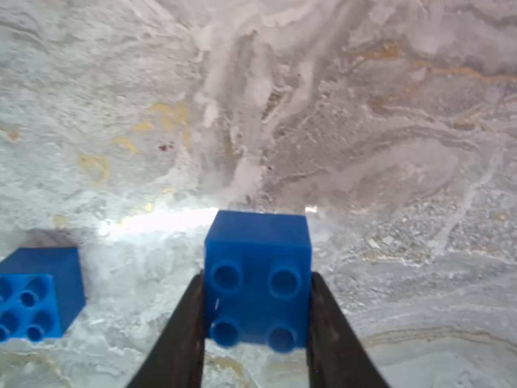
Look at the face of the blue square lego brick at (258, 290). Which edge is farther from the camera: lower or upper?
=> the lower edge
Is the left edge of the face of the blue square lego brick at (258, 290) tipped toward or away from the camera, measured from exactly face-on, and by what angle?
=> away from the camera by 2 deg
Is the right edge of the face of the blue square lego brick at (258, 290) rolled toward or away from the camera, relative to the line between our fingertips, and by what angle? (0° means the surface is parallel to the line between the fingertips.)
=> toward the camera by 3 deg
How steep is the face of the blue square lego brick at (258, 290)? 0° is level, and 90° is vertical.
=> 14 deg
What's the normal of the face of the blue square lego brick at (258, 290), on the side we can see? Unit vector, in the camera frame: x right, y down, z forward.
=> x=-0.04, y=0.17, z=-0.98
